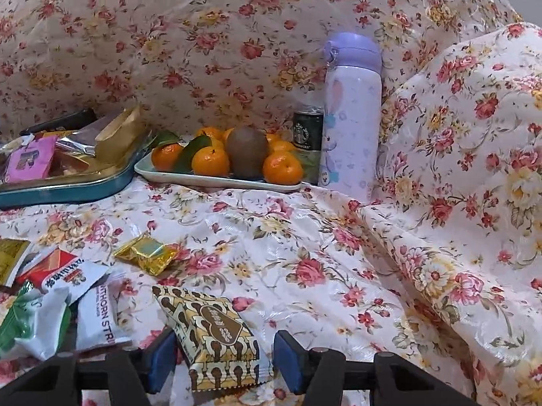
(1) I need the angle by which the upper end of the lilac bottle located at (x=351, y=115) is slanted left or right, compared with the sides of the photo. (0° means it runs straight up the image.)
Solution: 3° right
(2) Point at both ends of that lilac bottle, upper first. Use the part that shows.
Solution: (x=353, y=32) and (x=343, y=199)
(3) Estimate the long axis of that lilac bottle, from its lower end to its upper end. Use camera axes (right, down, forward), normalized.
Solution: (0.07, -0.97, -0.25)
